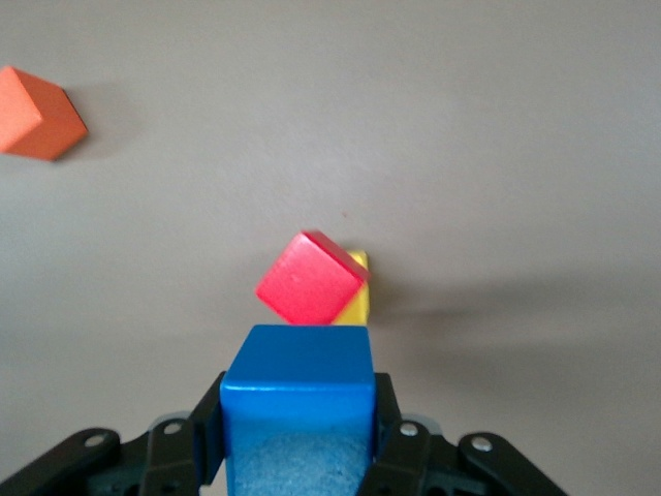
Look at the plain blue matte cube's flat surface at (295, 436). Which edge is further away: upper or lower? The lower edge.
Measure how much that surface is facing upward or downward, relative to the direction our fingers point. Downward by 2 degrees.
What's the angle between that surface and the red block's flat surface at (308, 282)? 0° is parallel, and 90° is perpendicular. 9 degrees.
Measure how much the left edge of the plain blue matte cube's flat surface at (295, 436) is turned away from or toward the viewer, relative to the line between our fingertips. Away from the viewer by 2 degrees.
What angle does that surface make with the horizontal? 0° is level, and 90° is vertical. 8 degrees.
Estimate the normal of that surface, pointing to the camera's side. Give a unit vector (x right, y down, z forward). (-0.03, 0.14, -0.99)
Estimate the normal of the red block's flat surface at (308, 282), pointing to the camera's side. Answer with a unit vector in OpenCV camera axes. (-0.18, 0.12, -0.98)
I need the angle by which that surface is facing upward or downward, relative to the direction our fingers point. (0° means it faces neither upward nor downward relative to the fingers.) 0 degrees.
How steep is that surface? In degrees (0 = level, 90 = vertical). 3 degrees.
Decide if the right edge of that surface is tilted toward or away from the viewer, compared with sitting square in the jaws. Toward the viewer.
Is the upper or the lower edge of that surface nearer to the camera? The upper edge.
